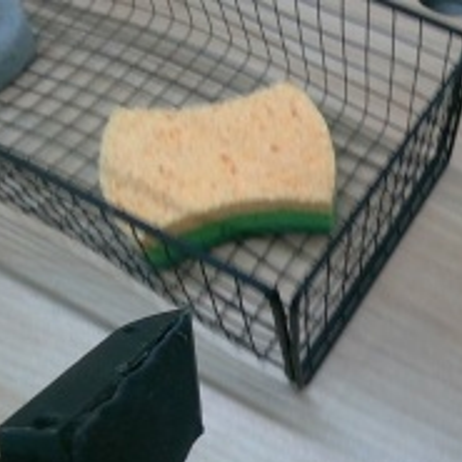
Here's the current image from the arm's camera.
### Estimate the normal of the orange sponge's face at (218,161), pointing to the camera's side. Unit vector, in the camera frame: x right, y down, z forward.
x=-0.15, y=-0.57, z=-0.81

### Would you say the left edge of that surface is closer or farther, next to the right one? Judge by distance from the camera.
farther

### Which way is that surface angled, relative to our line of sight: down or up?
up

